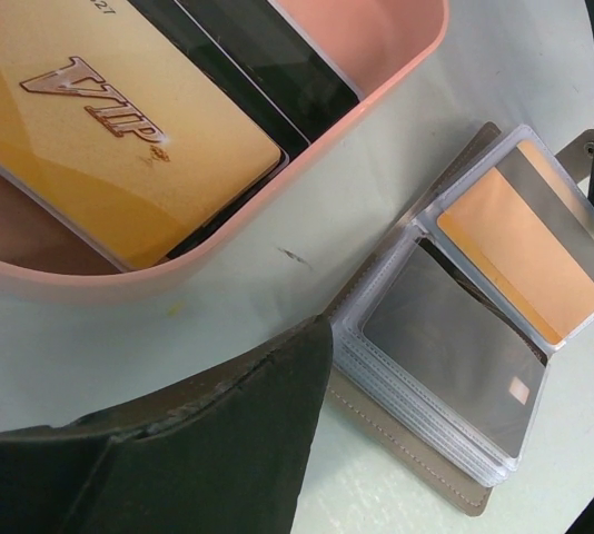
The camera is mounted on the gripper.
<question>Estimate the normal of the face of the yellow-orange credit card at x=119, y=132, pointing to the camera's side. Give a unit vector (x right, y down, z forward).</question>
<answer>[0.25, -0.21, -0.95]</answer>
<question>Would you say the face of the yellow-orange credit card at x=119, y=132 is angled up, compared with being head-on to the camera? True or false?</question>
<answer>True</answer>
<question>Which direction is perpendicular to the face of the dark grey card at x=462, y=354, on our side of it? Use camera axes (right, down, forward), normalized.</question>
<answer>[0.33, -0.29, -0.90]</answer>
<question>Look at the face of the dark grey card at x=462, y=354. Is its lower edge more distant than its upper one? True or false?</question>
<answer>False</answer>
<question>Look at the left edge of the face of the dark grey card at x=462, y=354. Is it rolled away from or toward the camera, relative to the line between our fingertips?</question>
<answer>Toward</answer>
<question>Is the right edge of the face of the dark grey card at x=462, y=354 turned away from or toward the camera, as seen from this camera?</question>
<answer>Away</answer>
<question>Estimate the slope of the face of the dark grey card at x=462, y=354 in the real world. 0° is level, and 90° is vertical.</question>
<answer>4 degrees</answer>
